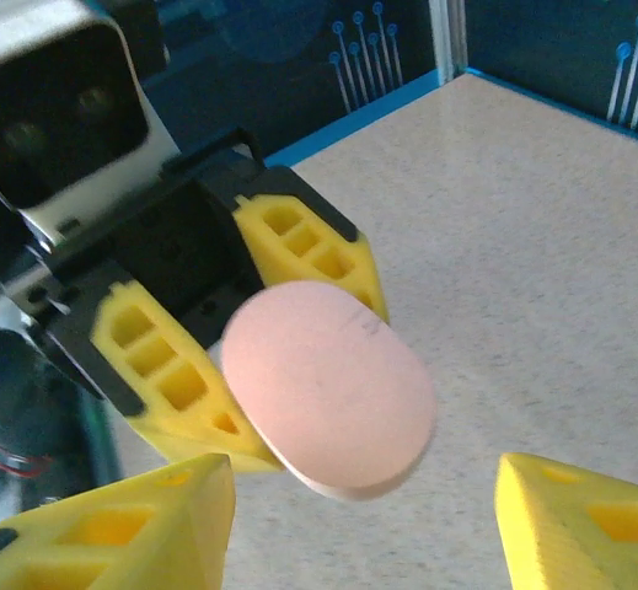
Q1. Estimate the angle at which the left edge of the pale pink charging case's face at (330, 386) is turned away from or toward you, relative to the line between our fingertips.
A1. 4 degrees away.

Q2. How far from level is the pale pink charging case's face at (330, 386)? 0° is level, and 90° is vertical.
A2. 13 degrees.

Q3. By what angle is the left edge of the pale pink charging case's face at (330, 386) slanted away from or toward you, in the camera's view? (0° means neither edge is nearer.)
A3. 8 degrees away.

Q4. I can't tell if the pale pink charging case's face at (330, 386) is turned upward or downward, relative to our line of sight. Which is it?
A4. Up.

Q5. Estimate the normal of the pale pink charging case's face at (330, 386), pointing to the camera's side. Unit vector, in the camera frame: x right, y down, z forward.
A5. x=-0.15, y=-0.51, z=-0.84

